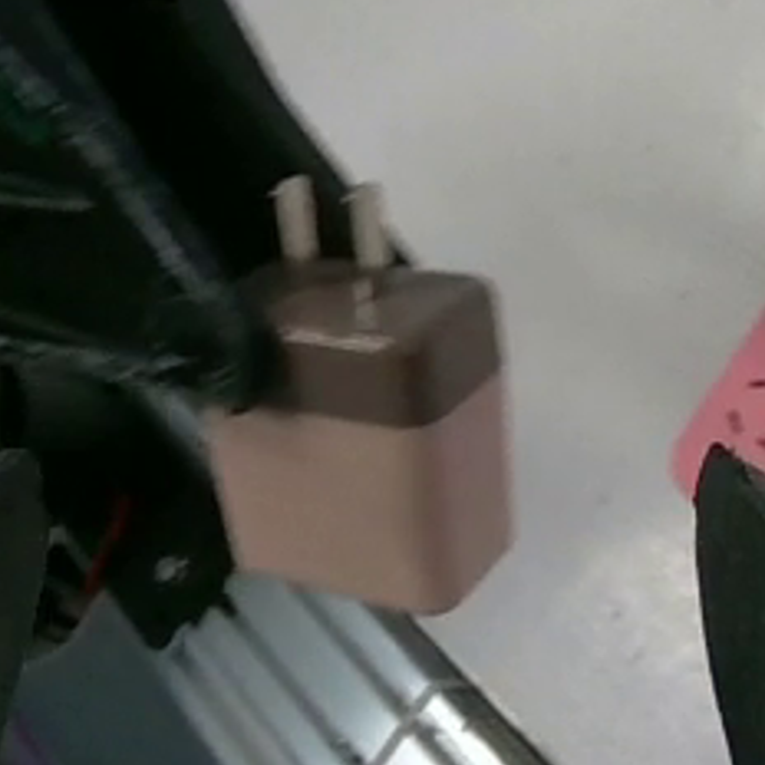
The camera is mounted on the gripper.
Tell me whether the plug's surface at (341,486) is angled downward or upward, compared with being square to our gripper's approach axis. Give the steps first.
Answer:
Normal (right, down, forward): (-0.47, 0.44, -0.77)
Fingers: (0.02, -0.80, 0.61)
Result: Upward.
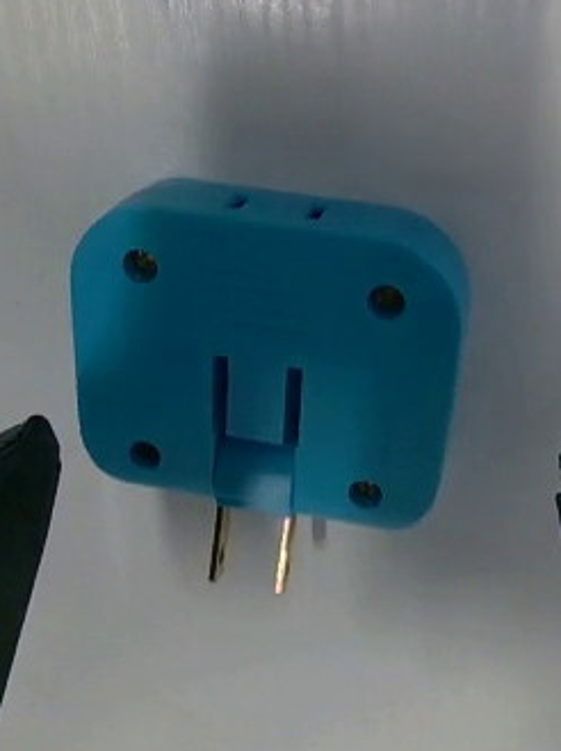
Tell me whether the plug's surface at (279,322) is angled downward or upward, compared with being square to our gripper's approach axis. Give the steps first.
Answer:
Normal (right, down, forward): (-0.23, 0.45, -0.86)
Fingers: (0.06, -0.79, 0.61)
Result: Upward.
